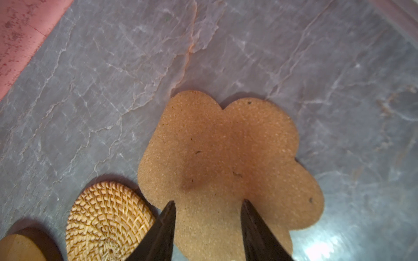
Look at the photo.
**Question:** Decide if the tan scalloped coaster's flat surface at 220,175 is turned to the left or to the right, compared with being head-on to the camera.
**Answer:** Left.

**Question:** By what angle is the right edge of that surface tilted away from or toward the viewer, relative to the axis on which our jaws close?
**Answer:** Toward by 14 degrees.

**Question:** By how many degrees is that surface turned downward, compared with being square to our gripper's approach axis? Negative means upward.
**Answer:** -27

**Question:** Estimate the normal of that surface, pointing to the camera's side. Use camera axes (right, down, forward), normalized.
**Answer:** x=-0.22, y=0.00, z=-0.97

